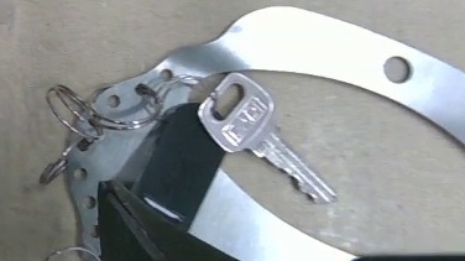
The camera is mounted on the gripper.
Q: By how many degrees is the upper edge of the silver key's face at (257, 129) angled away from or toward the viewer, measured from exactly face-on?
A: 0 deg
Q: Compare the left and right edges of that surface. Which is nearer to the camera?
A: left
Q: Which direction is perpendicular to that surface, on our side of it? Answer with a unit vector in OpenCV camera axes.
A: x=0.30, y=0.00, z=-0.95
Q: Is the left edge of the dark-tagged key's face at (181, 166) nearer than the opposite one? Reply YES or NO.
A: YES
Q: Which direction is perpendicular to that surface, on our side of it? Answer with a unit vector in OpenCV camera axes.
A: x=0.35, y=-0.02, z=-0.94
